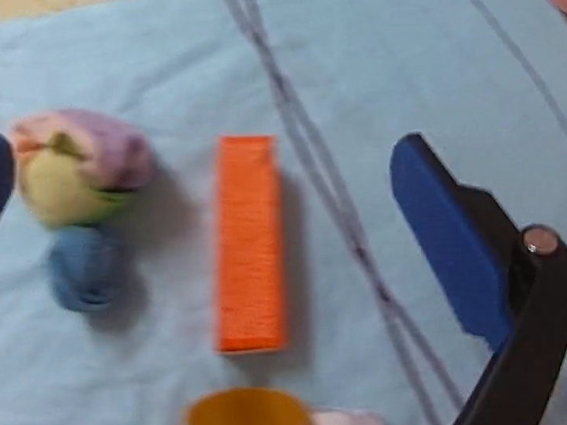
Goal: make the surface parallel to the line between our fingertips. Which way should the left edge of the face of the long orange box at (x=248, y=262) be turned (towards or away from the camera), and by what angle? Turn it away from the camera by 2 deg
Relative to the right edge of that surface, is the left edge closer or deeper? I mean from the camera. Closer
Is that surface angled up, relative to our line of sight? Yes
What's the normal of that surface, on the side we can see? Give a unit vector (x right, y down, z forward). x=0.20, y=-0.32, z=-0.93
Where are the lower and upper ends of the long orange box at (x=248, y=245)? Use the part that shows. (x=253, y=352) and (x=242, y=135)
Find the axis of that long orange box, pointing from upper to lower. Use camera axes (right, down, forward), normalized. x=0.09, y=0.95, z=-0.30
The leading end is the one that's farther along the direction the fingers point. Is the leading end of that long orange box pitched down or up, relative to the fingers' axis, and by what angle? Up by 33 deg
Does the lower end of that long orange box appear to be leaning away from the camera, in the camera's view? No
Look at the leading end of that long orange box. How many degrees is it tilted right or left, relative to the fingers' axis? 0 deg
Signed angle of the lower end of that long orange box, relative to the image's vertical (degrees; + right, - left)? 3
